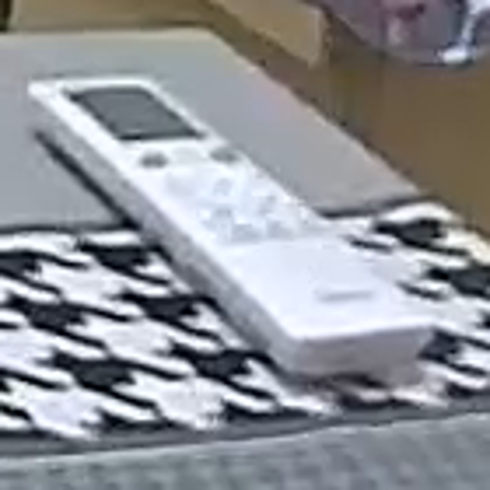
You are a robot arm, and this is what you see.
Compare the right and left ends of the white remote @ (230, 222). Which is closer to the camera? right
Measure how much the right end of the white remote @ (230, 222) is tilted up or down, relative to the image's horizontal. 39 degrees down
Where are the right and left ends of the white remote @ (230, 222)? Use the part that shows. (413, 375) and (41, 73)
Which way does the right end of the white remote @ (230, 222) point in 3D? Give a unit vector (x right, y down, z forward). x=0.54, y=0.40, z=-0.74
